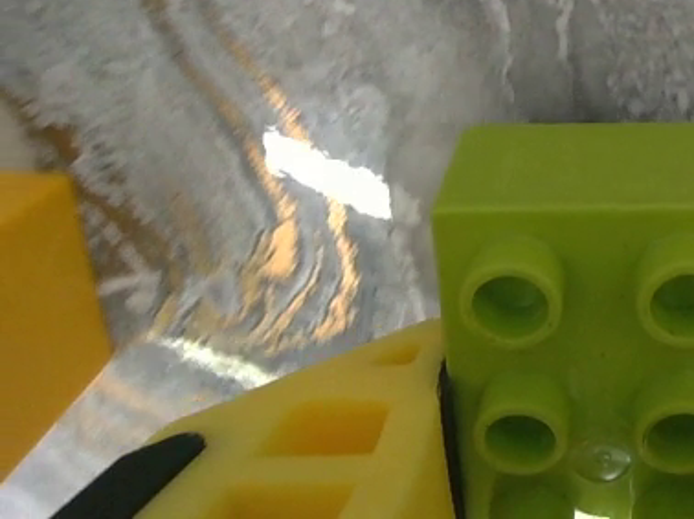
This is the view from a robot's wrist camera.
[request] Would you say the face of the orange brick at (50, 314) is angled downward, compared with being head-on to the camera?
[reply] Yes
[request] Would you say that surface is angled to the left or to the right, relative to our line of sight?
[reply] To the right
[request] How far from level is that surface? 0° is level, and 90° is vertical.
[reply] 87 degrees
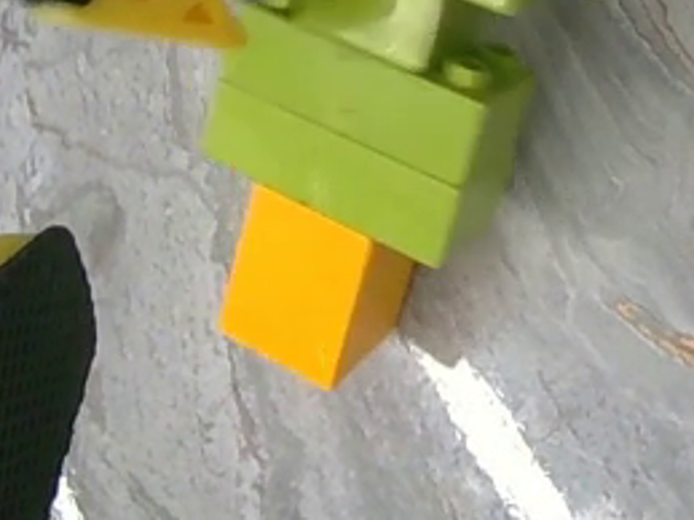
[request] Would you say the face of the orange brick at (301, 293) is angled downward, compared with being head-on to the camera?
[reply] Yes
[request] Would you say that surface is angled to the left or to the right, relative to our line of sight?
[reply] To the left
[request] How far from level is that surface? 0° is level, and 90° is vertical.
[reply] 20 degrees
